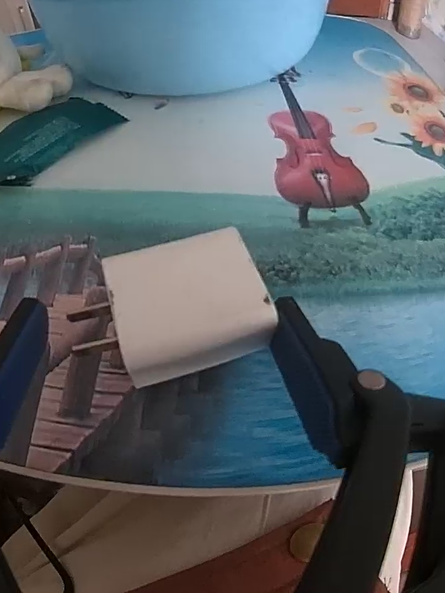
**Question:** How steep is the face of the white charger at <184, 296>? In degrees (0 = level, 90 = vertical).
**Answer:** 2°

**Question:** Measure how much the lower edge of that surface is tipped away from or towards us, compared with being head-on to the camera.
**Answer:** towards by 29°

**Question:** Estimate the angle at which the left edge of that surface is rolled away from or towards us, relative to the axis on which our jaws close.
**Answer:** away by 4°

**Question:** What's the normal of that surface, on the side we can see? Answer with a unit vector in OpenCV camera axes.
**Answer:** (0.06, -0.48, -0.87)

